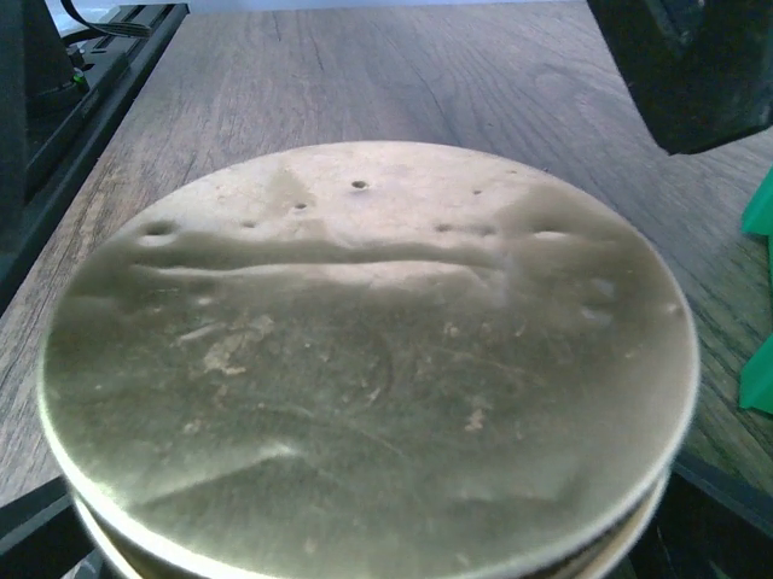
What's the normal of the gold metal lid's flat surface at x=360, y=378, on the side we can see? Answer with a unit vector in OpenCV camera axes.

x=-0.02, y=-0.74, z=-0.67

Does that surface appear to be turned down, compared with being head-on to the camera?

no

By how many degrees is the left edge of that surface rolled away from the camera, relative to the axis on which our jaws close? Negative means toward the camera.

1

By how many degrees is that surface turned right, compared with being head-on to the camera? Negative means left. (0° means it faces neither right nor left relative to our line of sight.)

-5

